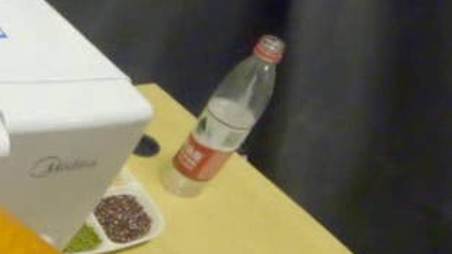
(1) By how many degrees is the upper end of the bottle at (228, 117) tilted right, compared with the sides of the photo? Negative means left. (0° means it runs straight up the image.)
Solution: 33
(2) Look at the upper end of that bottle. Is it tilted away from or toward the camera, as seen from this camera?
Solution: Toward the camera
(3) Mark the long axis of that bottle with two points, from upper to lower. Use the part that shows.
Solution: (274, 36) and (172, 192)
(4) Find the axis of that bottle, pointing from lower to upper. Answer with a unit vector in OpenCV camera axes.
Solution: (0.49, -0.82, -0.31)
